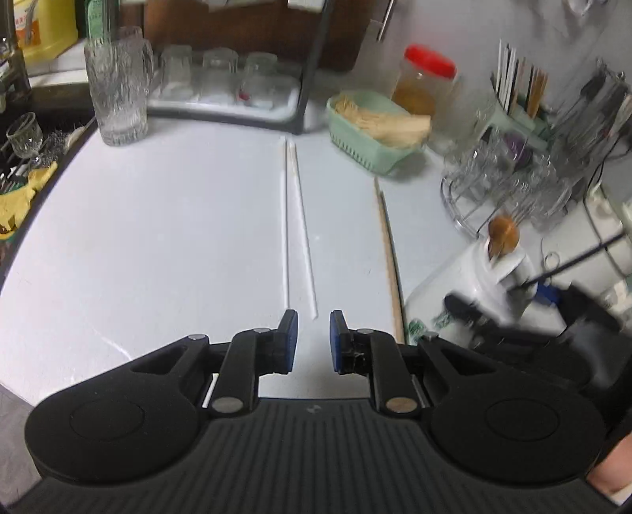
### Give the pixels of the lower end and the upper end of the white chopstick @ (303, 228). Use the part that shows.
(316, 318) and (291, 138)

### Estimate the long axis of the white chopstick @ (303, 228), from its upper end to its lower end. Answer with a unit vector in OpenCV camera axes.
[0.14, 0.87, -0.47]

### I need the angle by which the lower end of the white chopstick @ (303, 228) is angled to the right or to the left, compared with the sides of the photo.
8° to the right.

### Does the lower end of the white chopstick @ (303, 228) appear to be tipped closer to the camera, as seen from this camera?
Yes.

